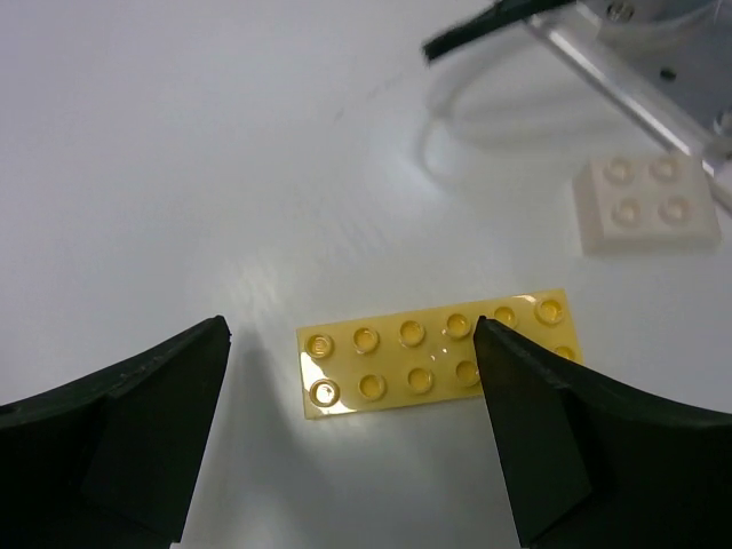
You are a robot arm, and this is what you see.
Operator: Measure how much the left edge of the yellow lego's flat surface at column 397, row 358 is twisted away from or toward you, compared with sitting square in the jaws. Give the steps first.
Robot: Normal (right, down, forward): x=-0.07, y=-0.26, z=-0.96
Line between the fingertips: x=1.00, y=-0.01, z=-0.01
Result: 4° away.
